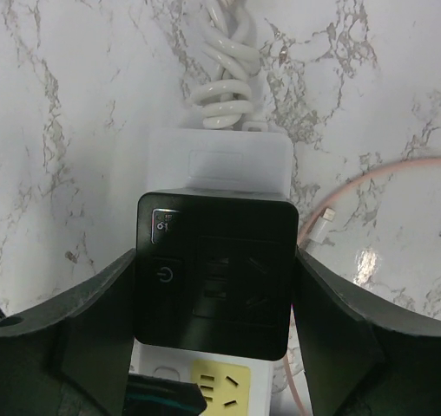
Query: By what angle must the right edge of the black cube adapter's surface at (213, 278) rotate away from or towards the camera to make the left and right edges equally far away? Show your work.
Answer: Normal (right, down, forward): x=-0.11, y=0.06, z=-0.99
Result: Turn it away from the camera by 7 degrees.
